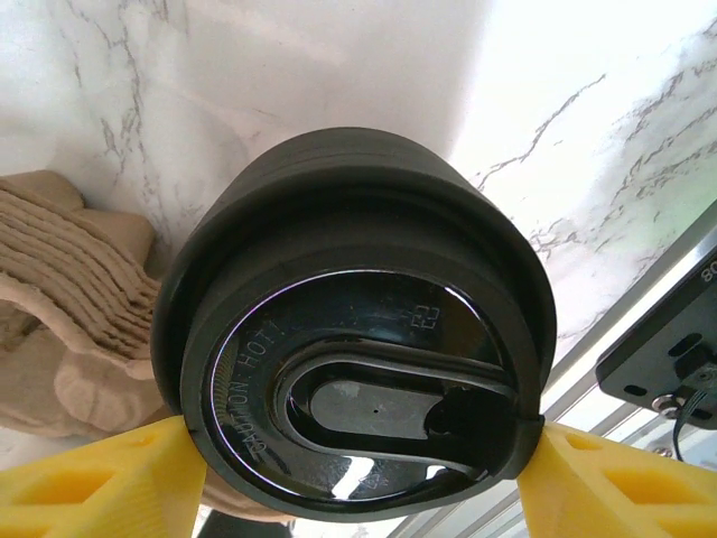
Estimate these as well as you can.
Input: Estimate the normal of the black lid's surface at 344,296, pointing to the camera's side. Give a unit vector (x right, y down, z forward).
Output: x=0.03, y=0.44, z=-0.90
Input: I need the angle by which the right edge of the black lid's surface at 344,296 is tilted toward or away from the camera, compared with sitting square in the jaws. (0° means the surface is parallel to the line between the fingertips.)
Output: 2° away from the camera
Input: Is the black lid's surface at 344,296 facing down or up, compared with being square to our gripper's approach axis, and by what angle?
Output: 1° down
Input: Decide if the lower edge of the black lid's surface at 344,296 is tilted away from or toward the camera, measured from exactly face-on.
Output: away from the camera
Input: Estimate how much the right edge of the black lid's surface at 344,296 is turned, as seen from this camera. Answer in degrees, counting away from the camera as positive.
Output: 0
